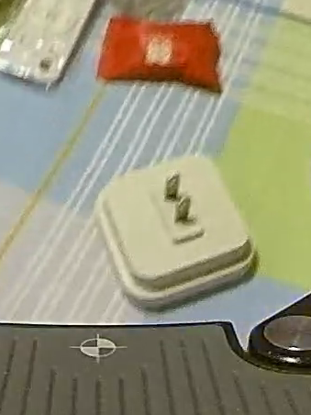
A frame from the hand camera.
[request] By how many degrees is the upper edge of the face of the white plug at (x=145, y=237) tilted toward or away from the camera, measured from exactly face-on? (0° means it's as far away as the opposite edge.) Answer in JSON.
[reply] {"direction": "away", "degrees": 26}
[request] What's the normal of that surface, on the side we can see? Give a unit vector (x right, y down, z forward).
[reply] x=-0.02, y=-0.48, z=-0.88
